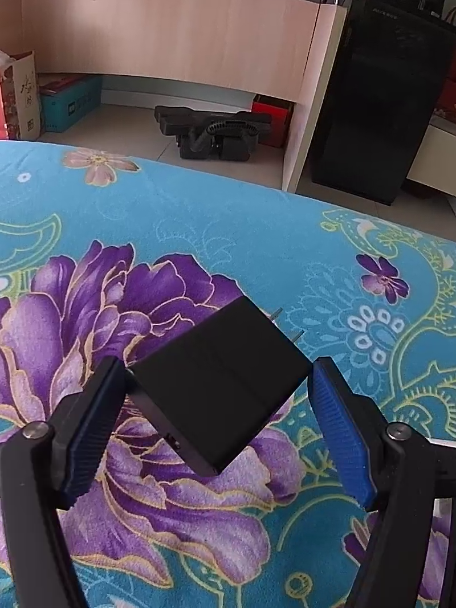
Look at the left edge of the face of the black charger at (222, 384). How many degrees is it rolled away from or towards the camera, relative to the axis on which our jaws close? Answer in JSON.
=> {"direction": "towards", "degrees": 13}
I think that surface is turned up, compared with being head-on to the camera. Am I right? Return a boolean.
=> True
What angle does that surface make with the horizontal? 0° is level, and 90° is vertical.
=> 8°
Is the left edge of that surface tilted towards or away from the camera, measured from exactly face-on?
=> Towards
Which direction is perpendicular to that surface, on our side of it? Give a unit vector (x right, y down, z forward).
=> (0.27, -0.53, -0.80)
